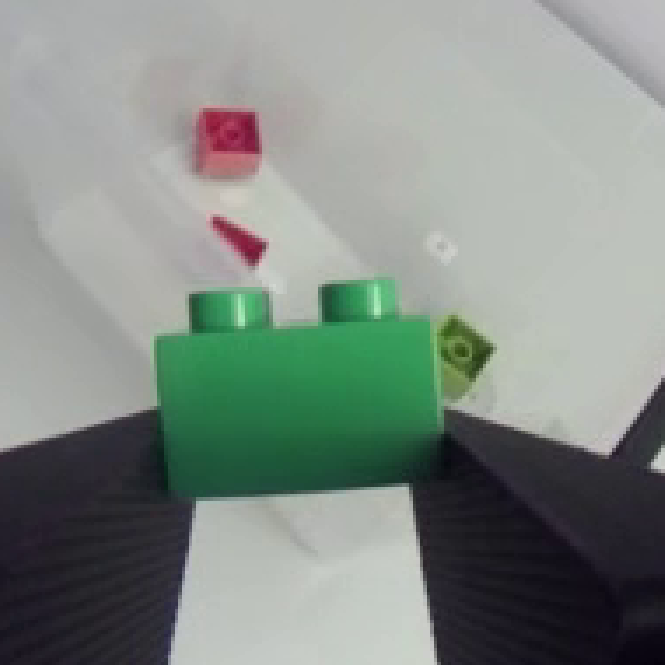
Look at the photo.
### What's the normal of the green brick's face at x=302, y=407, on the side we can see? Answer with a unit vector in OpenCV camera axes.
(0.07, 0.07, -1.00)

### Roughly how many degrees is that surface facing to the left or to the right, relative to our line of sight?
To the right by 2 deg

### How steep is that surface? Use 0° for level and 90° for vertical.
32 deg

